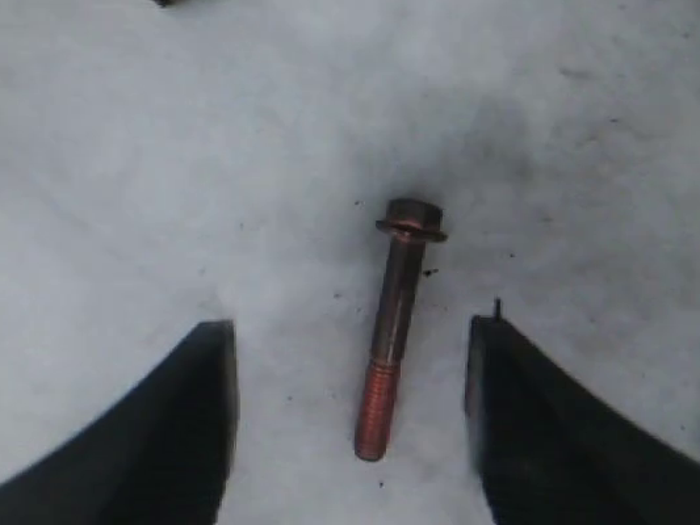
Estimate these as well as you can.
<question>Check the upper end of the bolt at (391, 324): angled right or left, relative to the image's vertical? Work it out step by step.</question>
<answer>Ends: upper (415, 200); lower (365, 460)
Result: right</answer>
